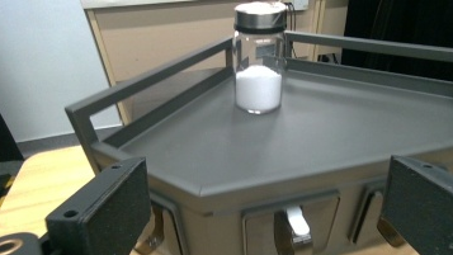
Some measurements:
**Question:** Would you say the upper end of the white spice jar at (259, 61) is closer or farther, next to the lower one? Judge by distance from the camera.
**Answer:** Closer.

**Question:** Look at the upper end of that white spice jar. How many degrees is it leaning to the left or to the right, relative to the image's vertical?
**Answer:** Right by 1°.

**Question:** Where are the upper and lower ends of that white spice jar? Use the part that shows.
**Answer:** (260, 3) and (258, 113)

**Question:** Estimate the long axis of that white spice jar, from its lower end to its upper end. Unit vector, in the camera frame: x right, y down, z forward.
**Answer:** [-0.05, -0.87, -0.48]

